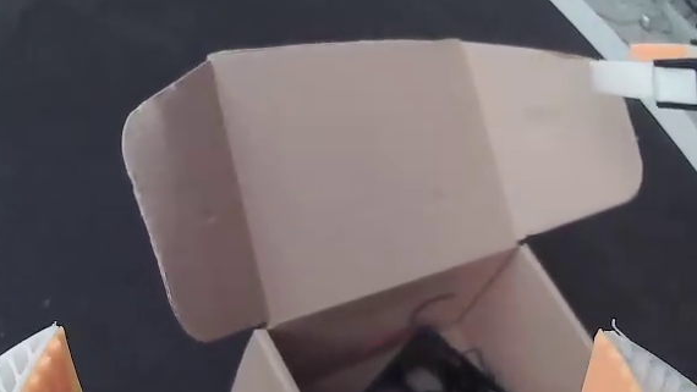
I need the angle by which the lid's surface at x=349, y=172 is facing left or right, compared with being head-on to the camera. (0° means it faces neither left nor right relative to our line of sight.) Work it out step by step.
Normal (right, down, forward): (0.53, -0.16, -0.83)
Result: 33 deg right.
